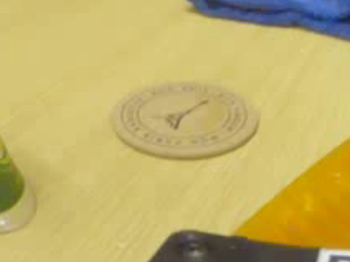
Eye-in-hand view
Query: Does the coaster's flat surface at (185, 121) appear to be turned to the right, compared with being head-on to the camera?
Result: No
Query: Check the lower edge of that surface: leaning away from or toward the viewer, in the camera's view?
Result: Toward
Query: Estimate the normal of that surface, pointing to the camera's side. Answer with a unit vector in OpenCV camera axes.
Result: [-0.12, -0.80, -0.59]
